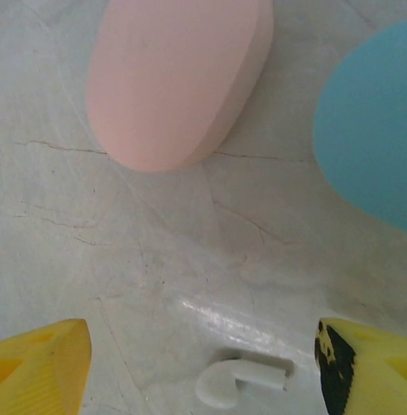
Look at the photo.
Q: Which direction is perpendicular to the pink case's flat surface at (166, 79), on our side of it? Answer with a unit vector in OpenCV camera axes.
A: (-0.39, 0.21, -0.90)
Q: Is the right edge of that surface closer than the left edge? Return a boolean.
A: True
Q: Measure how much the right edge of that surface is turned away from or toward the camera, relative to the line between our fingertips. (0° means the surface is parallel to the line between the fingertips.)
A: 24 deg toward
